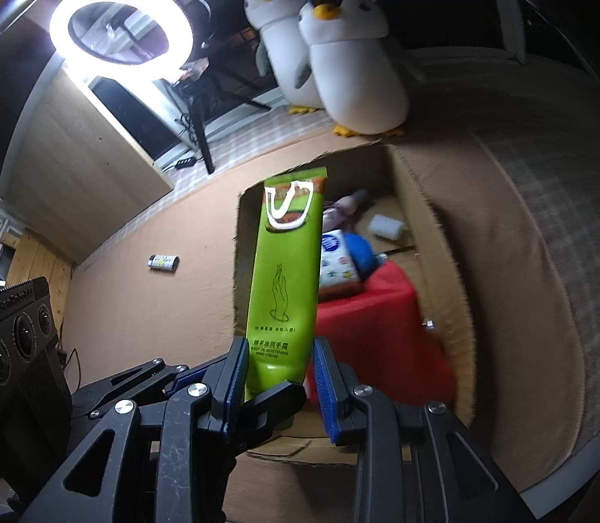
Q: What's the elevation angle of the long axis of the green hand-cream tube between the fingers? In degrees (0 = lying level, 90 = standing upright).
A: 4 degrees
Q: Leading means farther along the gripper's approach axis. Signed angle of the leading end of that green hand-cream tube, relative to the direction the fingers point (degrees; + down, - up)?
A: -59
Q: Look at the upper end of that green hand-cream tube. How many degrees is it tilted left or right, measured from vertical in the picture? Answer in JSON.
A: {"direction": "right", "degrees": 5}
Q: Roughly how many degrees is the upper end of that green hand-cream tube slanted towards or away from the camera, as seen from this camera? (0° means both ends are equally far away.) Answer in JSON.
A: {"direction": "away", "degrees": 20}
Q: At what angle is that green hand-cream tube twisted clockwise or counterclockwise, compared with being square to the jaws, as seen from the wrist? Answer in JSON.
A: {"direction": "clockwise", "degrees": 5}
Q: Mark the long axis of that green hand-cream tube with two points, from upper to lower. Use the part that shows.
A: (294, 163) and (274, 403)
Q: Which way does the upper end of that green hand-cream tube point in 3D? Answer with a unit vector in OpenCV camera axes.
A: [0.06, -0.93, 0.36]
